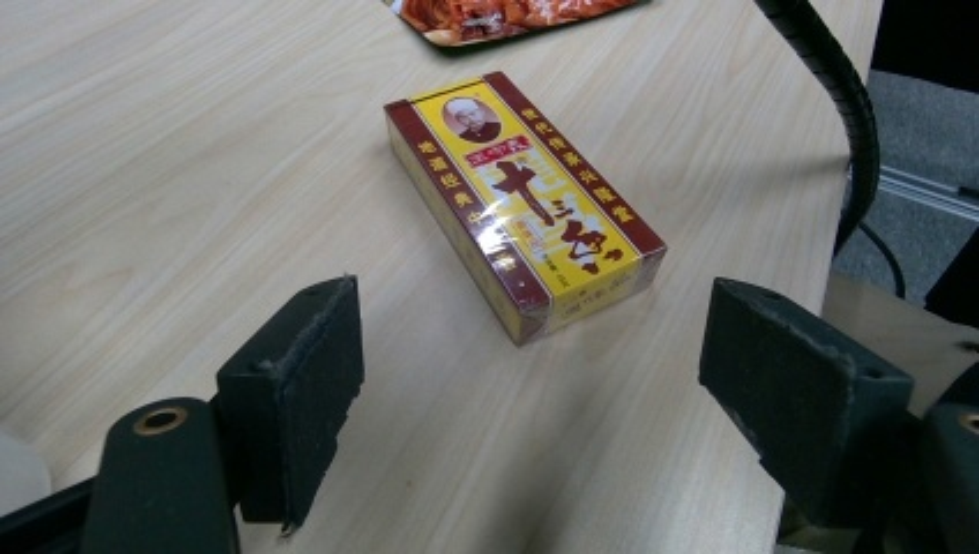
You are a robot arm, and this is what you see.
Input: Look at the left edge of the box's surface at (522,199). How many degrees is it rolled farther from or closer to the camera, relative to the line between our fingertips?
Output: 1 degree closer to the camera
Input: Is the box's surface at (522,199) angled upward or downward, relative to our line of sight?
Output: upward
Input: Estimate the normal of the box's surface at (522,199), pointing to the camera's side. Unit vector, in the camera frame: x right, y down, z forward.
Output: [0.01, -0.58, -0.81]
